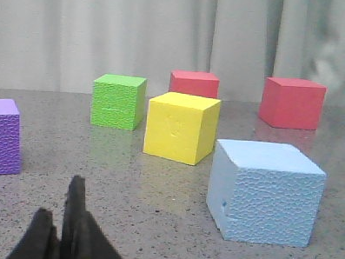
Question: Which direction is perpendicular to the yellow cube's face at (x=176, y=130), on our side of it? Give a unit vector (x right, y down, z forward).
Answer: x=-0.37, y=0.23, z=-0.90

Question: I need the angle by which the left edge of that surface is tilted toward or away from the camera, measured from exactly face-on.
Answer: Away from the camera by 22°.

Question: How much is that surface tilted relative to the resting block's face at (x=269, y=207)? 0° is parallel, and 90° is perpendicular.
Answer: 29°.

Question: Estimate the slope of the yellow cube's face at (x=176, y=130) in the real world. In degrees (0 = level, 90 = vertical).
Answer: 90°.

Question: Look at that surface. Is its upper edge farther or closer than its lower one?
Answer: Closer.

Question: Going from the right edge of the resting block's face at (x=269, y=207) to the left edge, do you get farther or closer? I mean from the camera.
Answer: Closer.

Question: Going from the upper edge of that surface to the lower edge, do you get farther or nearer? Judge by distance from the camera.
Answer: Farther.

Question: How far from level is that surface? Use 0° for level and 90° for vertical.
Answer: 90°.

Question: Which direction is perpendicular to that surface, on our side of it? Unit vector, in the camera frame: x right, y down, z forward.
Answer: x=0.13, y=0.30, z=-0.95

